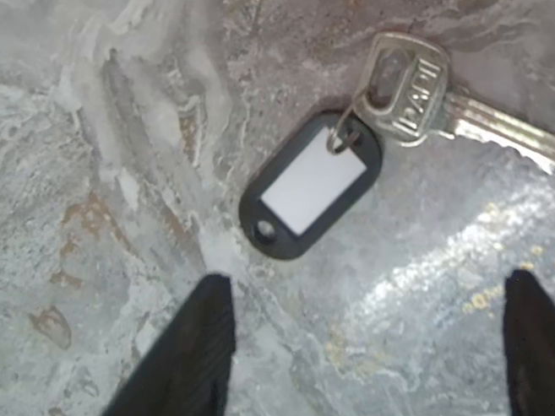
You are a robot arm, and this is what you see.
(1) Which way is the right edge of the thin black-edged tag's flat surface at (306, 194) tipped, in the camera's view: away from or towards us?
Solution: towards
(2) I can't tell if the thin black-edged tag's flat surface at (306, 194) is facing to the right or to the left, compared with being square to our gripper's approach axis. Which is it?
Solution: left
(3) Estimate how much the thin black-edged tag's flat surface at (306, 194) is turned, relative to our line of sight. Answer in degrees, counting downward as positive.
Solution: 31
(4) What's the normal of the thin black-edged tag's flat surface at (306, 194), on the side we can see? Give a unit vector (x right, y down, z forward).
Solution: x=-0.39, y=0.49, z=-0.78
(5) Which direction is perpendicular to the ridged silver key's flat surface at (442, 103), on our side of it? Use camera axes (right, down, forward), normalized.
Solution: x=-0.38, y=0.49, z=-0.78
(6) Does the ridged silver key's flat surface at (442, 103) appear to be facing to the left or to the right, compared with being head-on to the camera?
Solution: left
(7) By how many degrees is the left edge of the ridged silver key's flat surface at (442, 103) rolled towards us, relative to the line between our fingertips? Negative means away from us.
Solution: -16
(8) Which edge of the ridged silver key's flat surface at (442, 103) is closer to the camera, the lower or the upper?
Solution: upper
